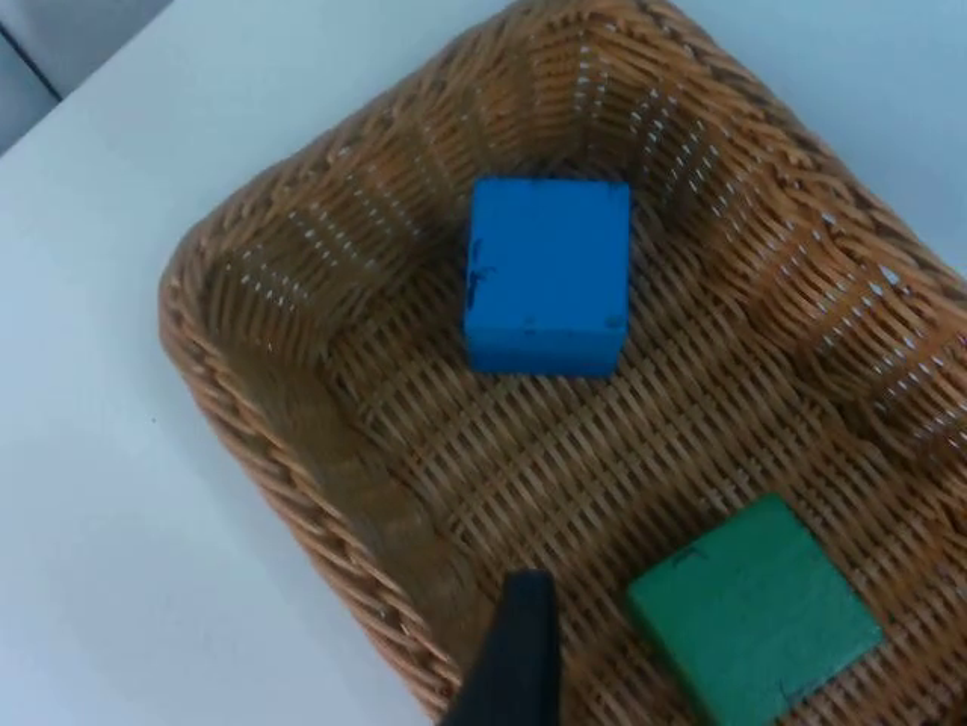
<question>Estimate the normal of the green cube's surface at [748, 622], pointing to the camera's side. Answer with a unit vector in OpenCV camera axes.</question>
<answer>x=-0.07, y=-0.30, z=-0.95</answer>
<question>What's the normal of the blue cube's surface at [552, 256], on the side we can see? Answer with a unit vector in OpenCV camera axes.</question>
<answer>x=-0.05, y=-0.27, z=-0.96</answer>
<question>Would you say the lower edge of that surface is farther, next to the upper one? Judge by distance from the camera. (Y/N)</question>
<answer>N</answer>
